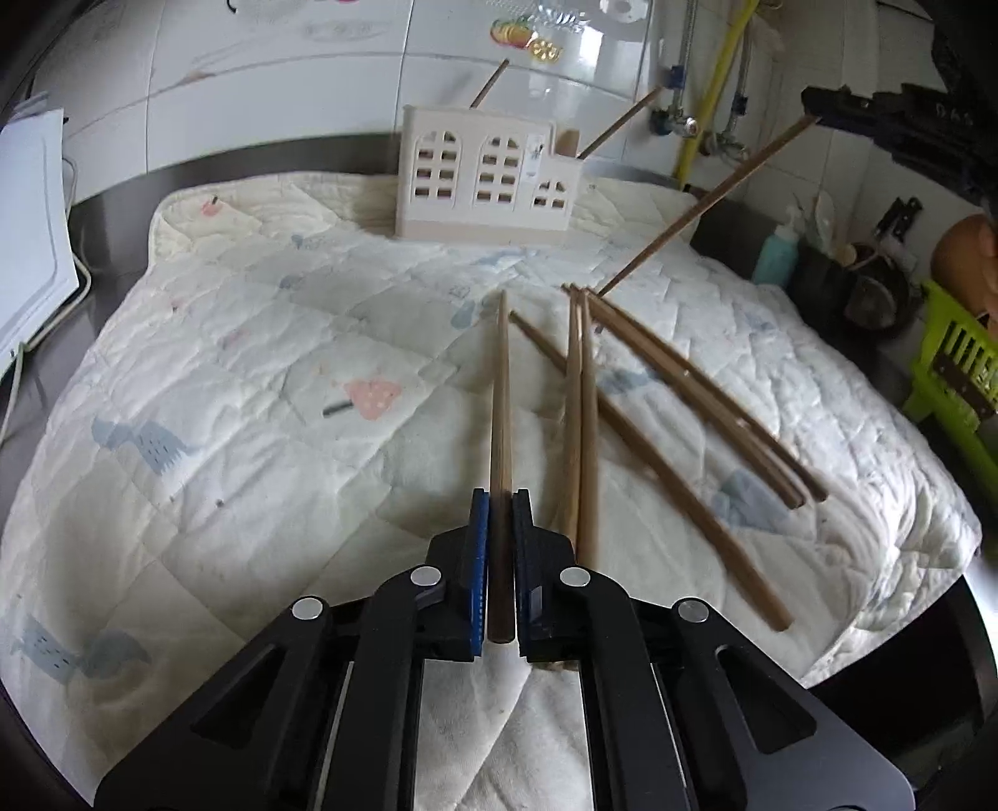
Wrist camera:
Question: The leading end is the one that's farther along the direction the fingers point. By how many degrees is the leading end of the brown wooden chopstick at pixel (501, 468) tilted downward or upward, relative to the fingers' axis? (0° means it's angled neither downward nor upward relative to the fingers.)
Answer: 19° up

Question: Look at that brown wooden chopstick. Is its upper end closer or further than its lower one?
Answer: further

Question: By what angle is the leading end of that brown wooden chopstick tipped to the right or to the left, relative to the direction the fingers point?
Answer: 1° right

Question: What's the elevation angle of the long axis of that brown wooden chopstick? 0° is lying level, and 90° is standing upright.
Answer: 6°

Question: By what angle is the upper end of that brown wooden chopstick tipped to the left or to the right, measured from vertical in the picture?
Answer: 0°

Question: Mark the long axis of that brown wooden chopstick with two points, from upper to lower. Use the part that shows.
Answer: (503, 291) and (500, 644)

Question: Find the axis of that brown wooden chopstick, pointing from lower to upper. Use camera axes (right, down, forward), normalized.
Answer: (0.01, -0.57, 0.82)

